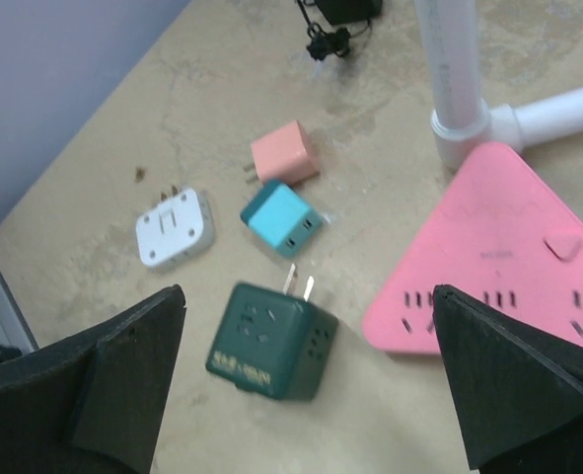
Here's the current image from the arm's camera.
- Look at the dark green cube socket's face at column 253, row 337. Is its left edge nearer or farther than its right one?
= Farther.
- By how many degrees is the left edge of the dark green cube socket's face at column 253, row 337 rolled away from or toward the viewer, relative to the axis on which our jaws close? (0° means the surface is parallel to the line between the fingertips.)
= 19 degrees away.
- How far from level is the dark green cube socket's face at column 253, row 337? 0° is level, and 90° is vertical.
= 2 degrees.
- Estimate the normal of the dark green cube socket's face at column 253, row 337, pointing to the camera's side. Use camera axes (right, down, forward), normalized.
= x=-0.38, y=-0.38, z=-0.85
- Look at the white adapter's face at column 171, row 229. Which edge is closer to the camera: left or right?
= Right.
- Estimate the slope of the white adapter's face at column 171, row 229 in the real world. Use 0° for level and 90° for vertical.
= 1 degree.
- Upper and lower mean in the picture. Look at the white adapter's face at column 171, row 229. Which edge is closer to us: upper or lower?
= Lower.
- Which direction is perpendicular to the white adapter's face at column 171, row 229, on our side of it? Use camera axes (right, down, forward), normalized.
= x=-0.41, y=-0.41, z=-0.81
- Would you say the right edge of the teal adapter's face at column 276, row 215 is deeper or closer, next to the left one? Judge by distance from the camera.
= Closer.
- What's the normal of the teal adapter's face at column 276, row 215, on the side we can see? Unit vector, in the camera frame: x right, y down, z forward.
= x=-0.36, y=-0.34, z=-0.87
